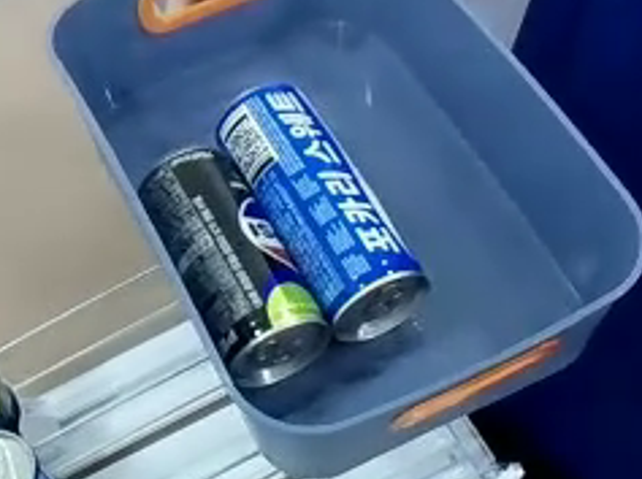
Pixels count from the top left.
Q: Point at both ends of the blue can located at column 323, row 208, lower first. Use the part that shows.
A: column 394, row 327 and column 248, row 91
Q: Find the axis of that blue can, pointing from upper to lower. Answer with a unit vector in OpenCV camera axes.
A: [0.43, 0.74, -0.52]
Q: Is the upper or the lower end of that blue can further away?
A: The upper end.
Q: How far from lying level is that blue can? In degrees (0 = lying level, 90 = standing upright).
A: 0 deg.
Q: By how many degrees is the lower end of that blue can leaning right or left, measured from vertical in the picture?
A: 32 deg right.
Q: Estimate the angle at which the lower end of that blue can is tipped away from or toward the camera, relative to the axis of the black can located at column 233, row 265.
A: 2 deg toward the camera.
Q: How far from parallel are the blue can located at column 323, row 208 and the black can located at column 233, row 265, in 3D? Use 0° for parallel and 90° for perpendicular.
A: 2 deg.
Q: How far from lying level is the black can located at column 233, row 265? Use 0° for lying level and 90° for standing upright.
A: 1 deg.
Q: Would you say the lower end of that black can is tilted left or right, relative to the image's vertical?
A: Right.
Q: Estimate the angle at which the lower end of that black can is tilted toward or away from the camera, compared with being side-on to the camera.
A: 31 deg toward the camera.
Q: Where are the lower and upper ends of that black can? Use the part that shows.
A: column 293, row 374 and column 170, row 156
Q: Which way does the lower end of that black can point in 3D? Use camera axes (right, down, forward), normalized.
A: [0.45, 0.75, -0.49]
